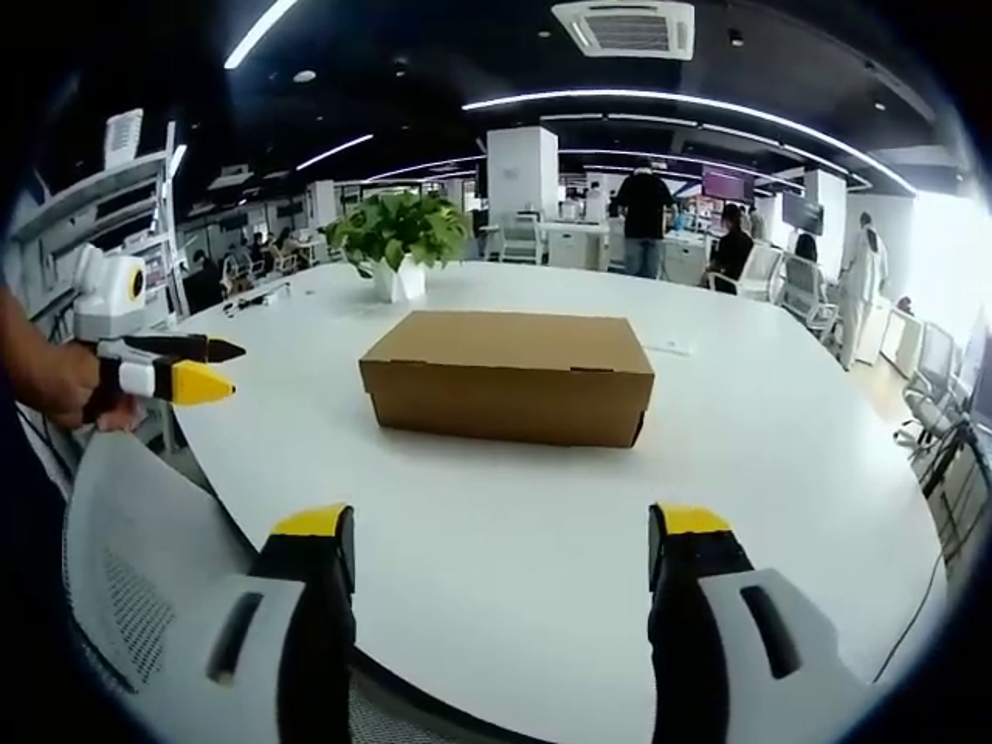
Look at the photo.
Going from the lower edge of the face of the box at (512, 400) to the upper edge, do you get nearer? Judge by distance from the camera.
yes
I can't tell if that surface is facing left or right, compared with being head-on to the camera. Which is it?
left
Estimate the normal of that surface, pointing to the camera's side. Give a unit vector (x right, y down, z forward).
x=-0.18, y=0.51, z=-0.84
